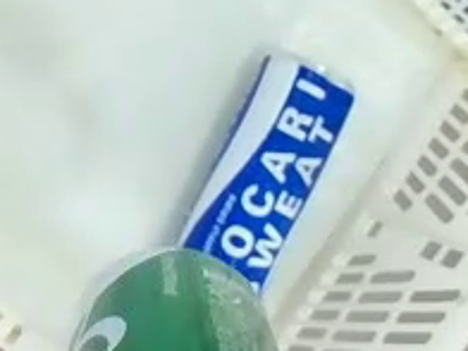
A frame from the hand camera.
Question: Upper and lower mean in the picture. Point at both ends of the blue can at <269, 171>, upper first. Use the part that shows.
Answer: <321, 71> and <217, 270>

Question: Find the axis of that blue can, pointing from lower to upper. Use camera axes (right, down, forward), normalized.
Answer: x=0.46, y=-0.88, z=0.07

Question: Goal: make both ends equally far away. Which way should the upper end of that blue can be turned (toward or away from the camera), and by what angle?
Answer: Turn it toward the camera by 5 deg.

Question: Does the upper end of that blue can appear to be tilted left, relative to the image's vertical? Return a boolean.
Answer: False

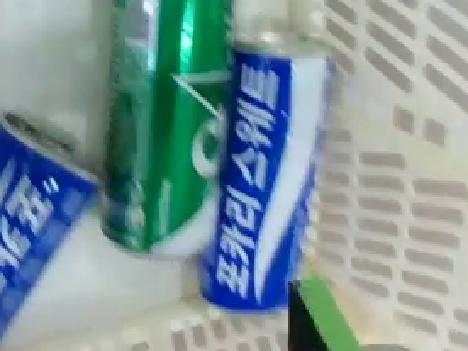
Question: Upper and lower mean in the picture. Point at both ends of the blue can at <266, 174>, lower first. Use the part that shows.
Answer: <237, 311> and <289, 36>

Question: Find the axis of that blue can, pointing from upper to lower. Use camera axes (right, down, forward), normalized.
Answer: x=-0.16, y=0.93, z=0.34

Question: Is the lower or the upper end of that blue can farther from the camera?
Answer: Lower.

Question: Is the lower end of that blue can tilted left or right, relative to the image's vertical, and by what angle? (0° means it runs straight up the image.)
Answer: Left by 11 deg.

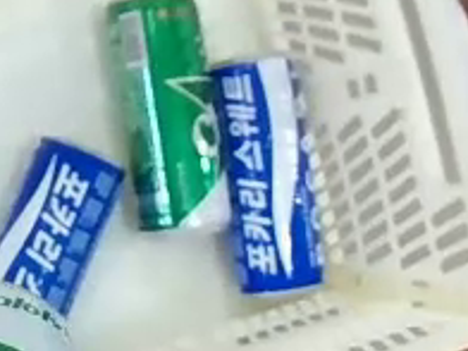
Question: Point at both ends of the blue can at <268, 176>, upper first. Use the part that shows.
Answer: <250, 60> and <281, 292>

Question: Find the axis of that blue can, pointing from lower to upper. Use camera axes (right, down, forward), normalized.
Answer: x=-0.13, y=-0.99, z=-0.01

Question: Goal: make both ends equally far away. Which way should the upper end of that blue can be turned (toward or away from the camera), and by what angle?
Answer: Turn it away from the camera by 1 deg.

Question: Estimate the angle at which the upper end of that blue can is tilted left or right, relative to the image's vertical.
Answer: Left by 8 deg.

